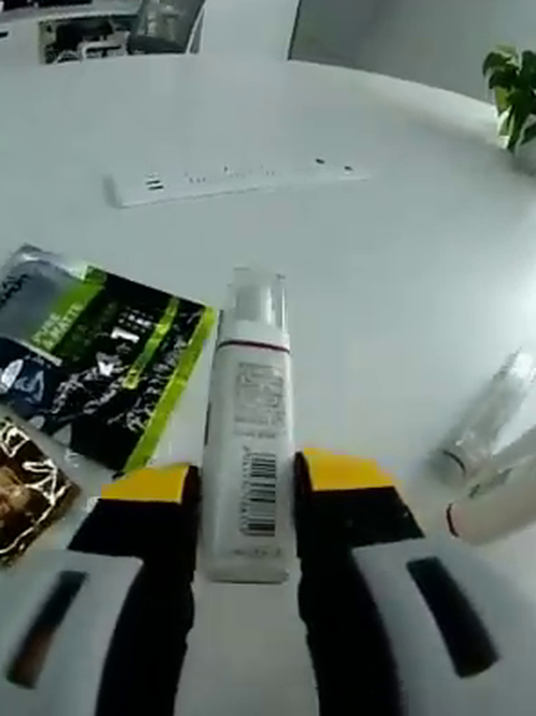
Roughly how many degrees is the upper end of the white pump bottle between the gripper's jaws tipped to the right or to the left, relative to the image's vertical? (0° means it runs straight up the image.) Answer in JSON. {"direction": "right", "degrees": 2}
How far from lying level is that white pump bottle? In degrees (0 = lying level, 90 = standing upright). 3 degrees.
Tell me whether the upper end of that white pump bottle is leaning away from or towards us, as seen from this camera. Away.
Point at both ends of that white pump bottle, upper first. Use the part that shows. (254, 269) and (244, 582)
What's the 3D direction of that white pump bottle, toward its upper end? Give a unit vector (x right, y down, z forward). x=-0.01, y=-0.79, z=0.61
